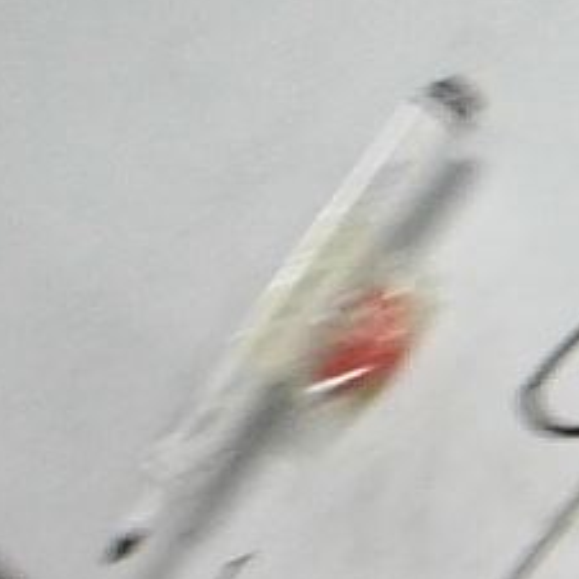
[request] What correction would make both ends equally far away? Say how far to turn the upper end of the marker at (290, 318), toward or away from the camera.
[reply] Turn it toward the camera by 6 degrees.
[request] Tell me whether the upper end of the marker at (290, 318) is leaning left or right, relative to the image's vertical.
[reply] Right.
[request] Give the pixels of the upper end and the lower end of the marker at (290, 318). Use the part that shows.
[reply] (461, 78) and (114, 563)
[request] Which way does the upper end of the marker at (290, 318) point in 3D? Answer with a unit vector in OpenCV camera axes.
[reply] (0.57, -0.81, 0.12)
